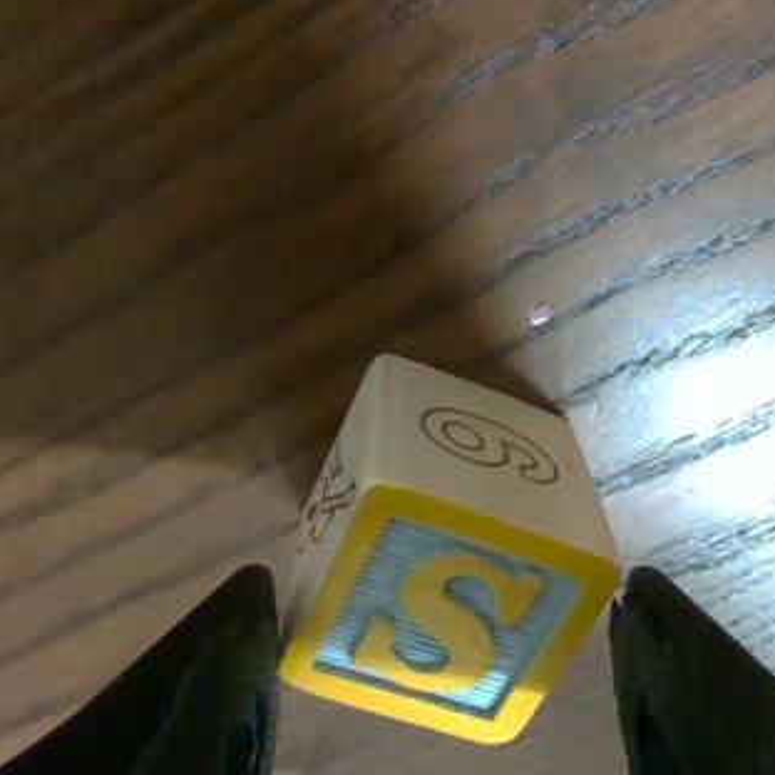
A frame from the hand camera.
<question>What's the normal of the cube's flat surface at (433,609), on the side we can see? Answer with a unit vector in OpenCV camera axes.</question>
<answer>[0.00, 0.39, -0.92]</answer>
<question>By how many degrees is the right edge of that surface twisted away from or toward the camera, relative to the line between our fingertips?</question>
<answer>4 deg away</answer>
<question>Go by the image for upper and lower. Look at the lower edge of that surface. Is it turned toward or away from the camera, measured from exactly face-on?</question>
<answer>away</answer>
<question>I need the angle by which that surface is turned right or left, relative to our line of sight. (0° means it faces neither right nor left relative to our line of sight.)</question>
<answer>4 deg right</answer>
